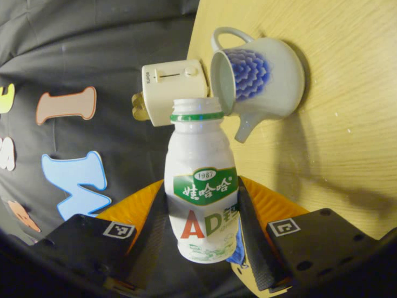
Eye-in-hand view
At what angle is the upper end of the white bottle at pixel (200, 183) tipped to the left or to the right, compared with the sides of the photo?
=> Left by 5 deg.
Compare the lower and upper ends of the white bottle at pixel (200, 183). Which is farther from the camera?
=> Lower.
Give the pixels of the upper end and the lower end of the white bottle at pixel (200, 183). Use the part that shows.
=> (194, 98) and (209, 262)
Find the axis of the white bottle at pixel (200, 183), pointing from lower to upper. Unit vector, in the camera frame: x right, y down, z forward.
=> [-0.07, -0.99, -0.13]
